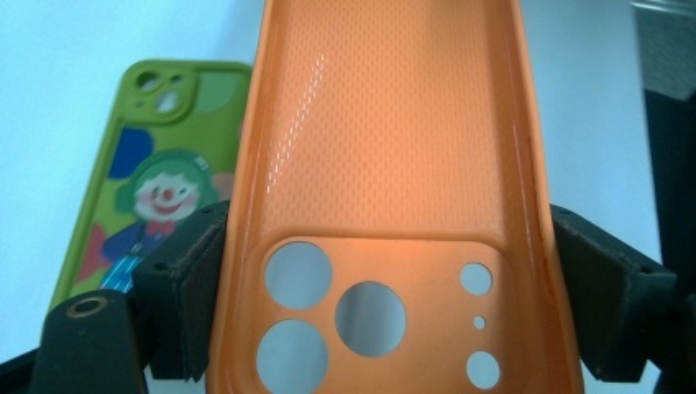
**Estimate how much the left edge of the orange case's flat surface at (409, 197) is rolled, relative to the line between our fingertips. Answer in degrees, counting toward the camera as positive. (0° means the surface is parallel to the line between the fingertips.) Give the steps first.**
Normal (right, down, forward): [-0.01, -0.37, -0.93]
Line between the fingertips: [1.00, 0.00, 0.00]
Result: -1

